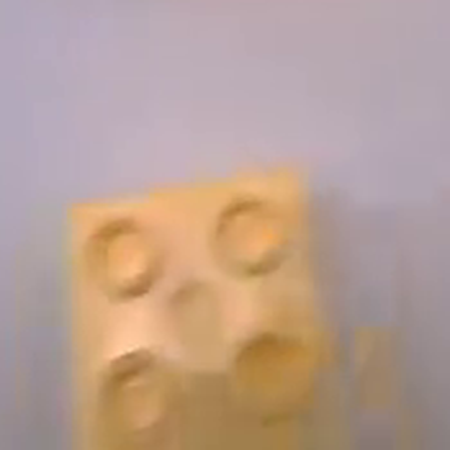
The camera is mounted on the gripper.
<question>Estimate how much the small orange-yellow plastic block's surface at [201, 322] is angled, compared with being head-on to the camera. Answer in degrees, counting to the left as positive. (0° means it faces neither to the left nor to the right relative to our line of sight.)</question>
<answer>4</answer>
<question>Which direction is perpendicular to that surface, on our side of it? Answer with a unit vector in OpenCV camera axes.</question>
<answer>(-0.05, -0.11, -0.99)</answer>
